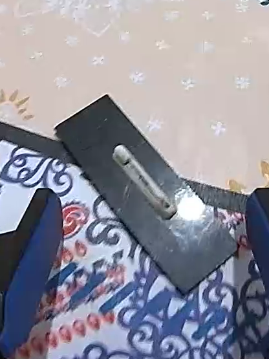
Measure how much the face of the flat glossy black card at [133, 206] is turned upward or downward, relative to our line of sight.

up by 16°

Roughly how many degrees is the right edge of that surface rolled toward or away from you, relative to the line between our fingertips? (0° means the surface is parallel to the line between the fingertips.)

toward by 1°

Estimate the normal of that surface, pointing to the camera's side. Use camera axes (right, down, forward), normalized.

(-0.05, -0.34, -0.94)

